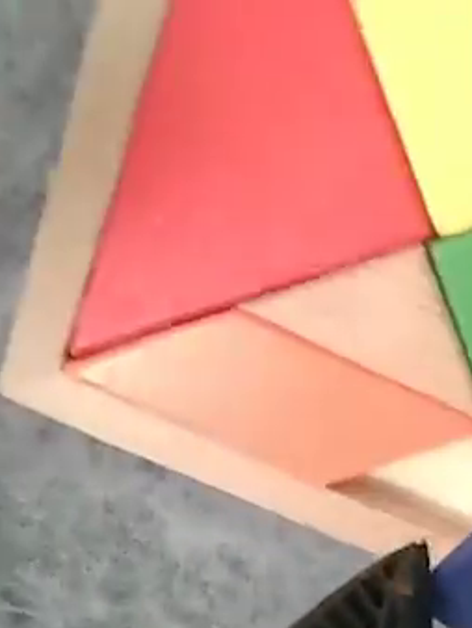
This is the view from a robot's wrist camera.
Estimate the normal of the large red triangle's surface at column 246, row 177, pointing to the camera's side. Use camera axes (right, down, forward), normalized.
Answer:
[-0.36, 0.24, -0.90]
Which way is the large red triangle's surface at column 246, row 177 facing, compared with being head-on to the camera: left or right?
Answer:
left
